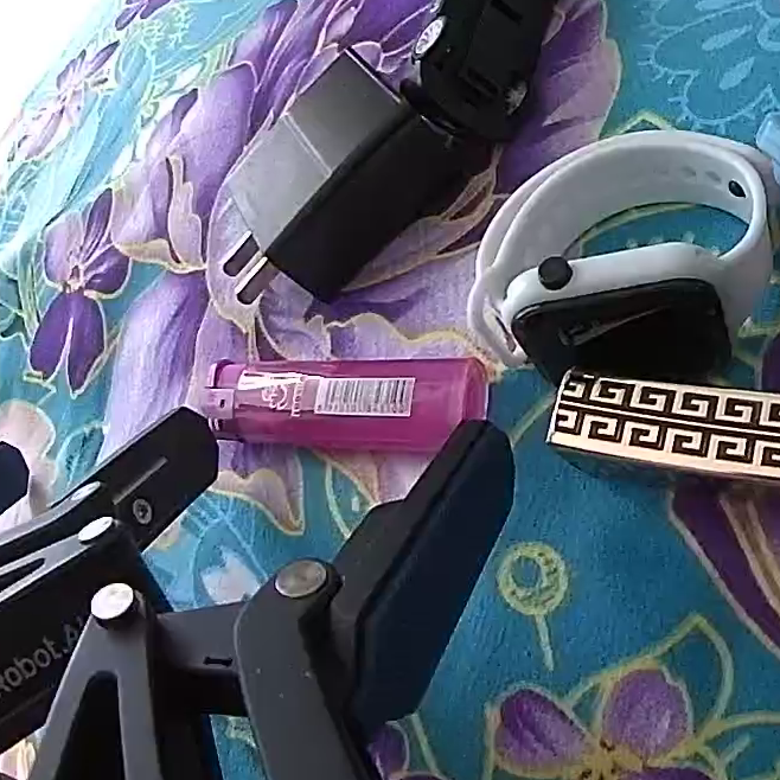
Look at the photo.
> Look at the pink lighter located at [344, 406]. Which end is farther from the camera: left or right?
the left end
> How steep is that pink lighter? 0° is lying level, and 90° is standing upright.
1°
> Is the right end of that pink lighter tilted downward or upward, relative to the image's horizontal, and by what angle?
0°
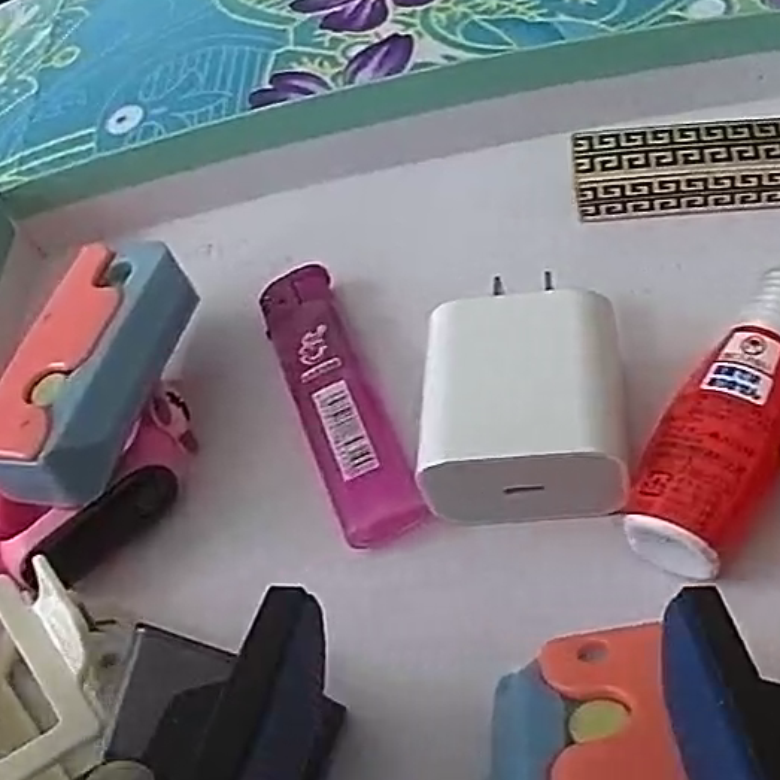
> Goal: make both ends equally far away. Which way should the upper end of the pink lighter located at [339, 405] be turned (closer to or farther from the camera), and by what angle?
turn it 38° closer to the camera
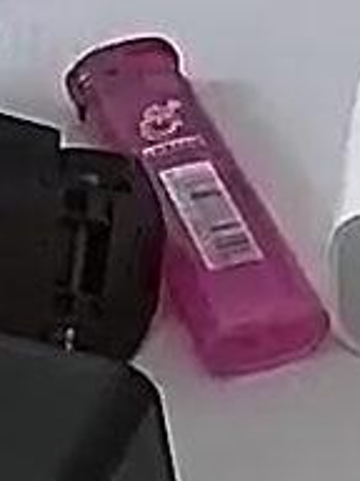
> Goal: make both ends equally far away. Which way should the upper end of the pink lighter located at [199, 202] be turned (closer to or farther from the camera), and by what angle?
turn it 50° closer to the camera
